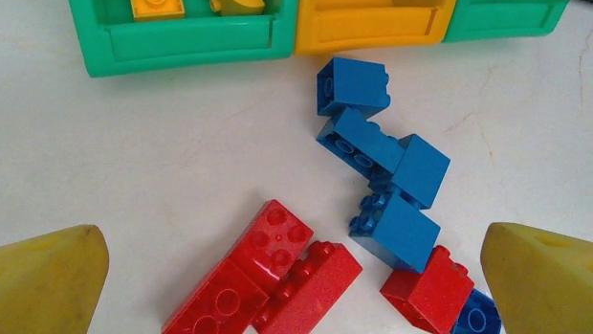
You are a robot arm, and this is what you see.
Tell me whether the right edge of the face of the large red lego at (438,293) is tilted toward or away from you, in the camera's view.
away
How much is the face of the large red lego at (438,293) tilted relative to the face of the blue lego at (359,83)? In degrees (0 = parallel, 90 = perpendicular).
0 degrees
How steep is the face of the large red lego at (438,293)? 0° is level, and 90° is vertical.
0 degrees
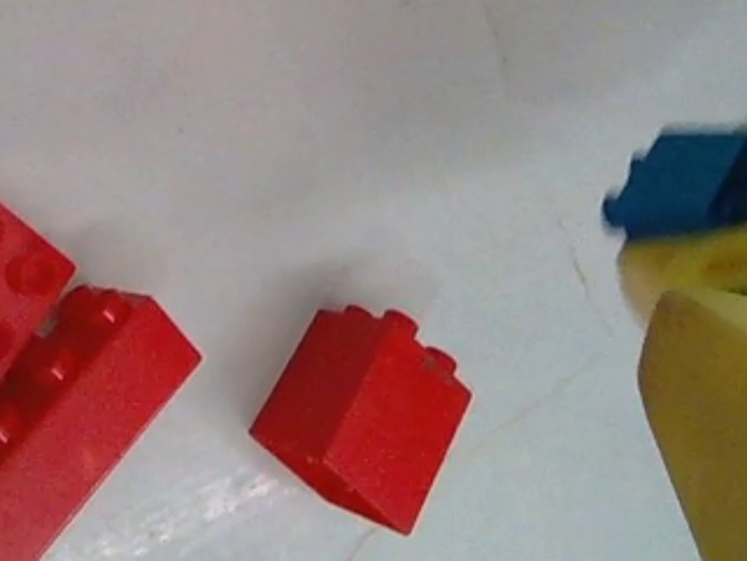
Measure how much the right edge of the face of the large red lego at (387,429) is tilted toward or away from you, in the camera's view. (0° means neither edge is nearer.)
away by 41 degrees
